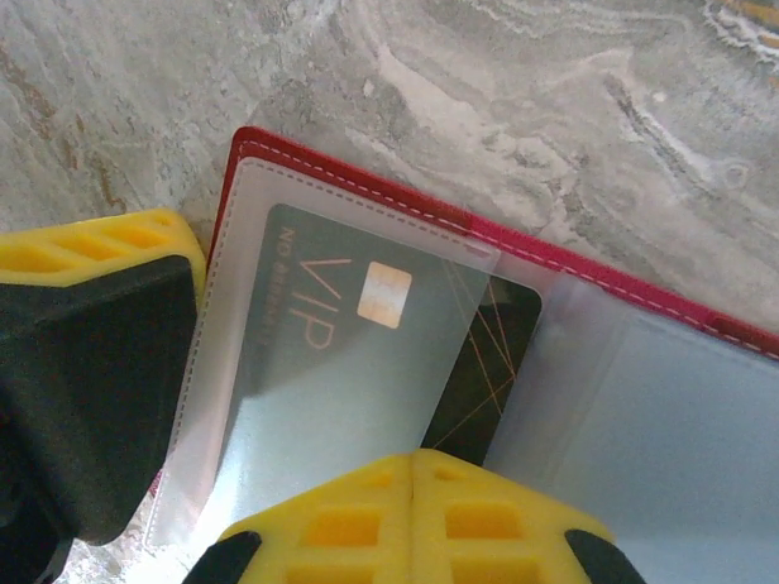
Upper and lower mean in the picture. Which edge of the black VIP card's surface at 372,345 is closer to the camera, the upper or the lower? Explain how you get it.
Normal (right, down, forward): x=-0.38, y=0.14, z=-0.91
Result: upper
